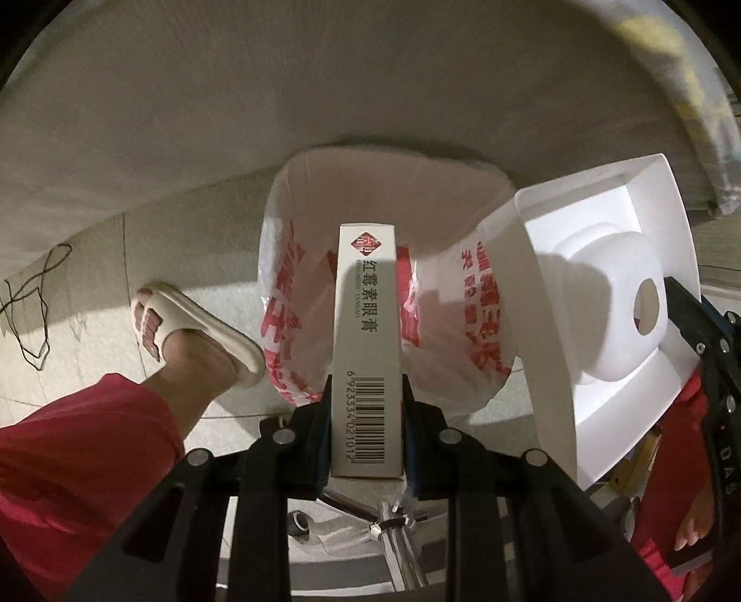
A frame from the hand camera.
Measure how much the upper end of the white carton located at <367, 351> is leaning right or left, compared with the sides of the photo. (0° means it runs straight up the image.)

Right by 1°

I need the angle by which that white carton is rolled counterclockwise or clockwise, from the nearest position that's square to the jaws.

Clockwise by 1°

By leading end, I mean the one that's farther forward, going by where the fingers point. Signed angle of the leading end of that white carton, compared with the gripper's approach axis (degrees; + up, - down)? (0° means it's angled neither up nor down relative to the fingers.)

54

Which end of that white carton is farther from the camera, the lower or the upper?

The upper end

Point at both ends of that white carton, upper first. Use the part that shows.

<369, 224> and <366, 477>

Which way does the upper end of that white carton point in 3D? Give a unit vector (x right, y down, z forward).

[0.01, -0.92, 0.38]

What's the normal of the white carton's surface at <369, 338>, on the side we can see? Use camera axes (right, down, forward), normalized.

[0.02, -0.37, -0.93]

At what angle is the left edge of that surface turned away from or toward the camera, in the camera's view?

Toward the camera by 1°

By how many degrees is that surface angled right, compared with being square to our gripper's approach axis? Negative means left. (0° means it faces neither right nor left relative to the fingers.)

0

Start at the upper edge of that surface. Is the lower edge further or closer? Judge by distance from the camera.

Closer

